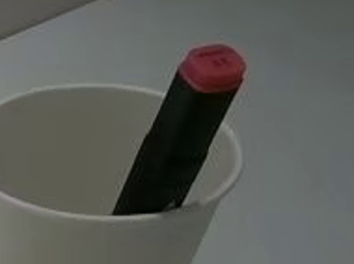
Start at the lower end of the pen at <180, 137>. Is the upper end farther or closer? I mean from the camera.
closer
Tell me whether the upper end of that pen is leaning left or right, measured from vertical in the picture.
right
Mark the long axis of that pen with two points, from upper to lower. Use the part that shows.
<221, 44> and <141, 223>
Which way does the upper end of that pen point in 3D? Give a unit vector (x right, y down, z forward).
[0.27, -0.75, -0.60]
